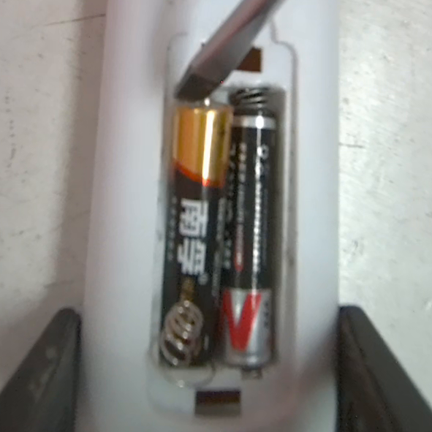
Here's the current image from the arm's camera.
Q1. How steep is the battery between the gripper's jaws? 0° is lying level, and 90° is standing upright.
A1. 3°

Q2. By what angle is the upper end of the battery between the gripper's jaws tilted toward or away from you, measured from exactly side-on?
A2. 10° toward

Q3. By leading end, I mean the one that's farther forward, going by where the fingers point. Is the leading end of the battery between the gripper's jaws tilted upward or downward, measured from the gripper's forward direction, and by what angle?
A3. 55° up

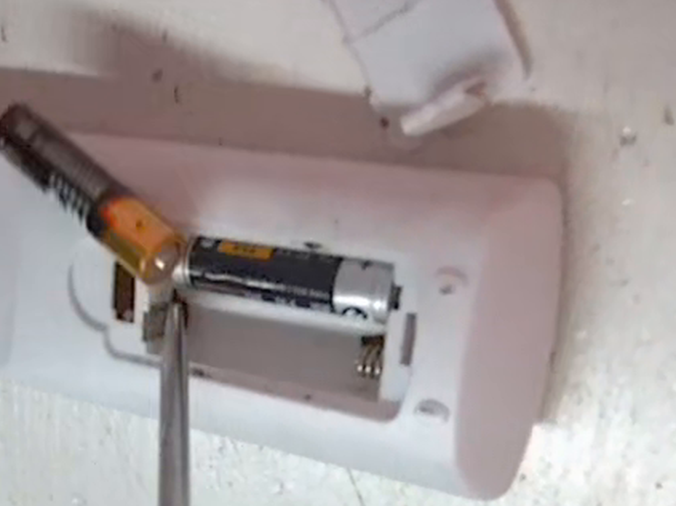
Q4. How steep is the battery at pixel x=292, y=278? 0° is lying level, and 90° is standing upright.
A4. 1°

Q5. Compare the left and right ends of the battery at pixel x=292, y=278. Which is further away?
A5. Left

